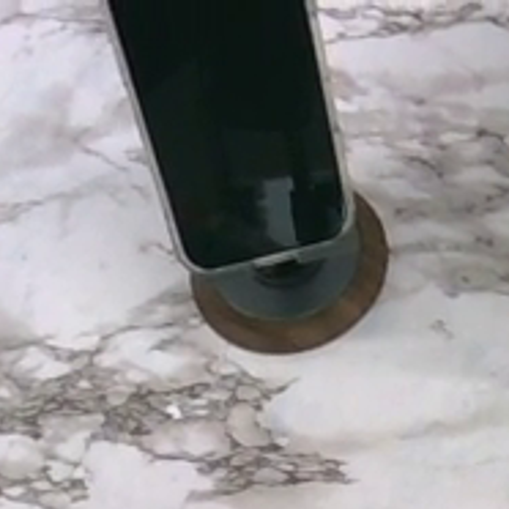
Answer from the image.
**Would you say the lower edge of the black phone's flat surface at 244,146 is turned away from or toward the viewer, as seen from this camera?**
away

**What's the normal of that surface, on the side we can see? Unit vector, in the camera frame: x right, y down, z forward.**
(-0.01, 0.35, -0.94)

